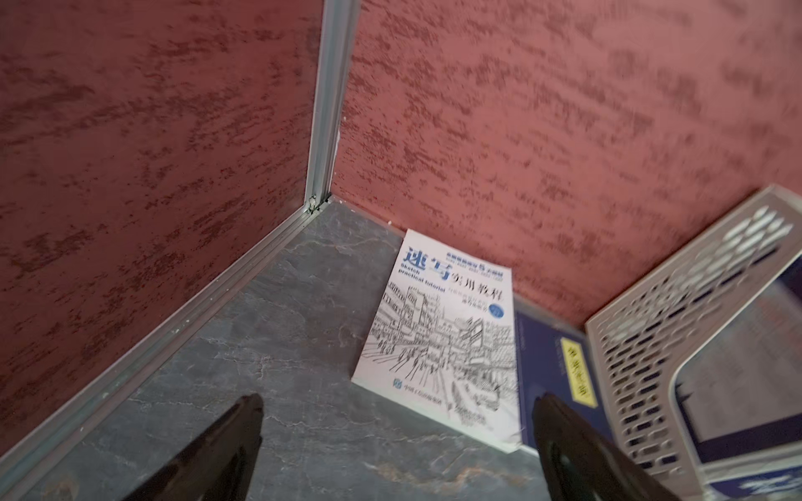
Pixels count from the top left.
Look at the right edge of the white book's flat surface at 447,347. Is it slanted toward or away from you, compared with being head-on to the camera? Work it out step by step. Normal (right, down, forward): [0.29, -0.68, -0.67]
Result: Away.
